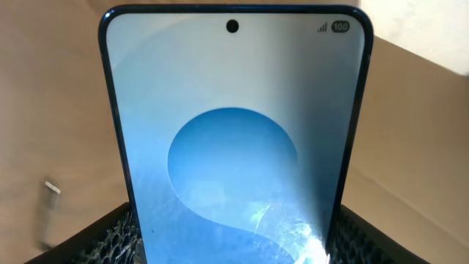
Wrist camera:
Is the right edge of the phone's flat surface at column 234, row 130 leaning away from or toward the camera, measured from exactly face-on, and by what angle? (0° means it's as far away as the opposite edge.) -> Toward the camera by 2 deg
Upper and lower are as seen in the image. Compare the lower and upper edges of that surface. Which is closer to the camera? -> The upper edge
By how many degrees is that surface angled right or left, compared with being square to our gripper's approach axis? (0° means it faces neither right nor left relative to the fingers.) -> Left by 1 deg
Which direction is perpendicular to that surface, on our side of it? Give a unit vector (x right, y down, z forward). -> x=-0.03, y=0.33, z=-0.94
